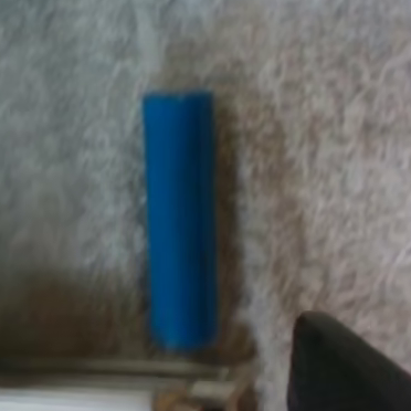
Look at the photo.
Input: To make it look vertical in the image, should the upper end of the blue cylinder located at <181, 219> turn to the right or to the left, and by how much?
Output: turn it right by 2°
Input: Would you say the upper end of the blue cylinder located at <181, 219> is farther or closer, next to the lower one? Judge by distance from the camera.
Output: closer
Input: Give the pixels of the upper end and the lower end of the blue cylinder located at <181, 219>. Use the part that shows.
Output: <176, 92> and <186, 350>
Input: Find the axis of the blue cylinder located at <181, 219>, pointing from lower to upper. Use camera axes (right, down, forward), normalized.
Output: [-0.03, -0.97, -0.23]
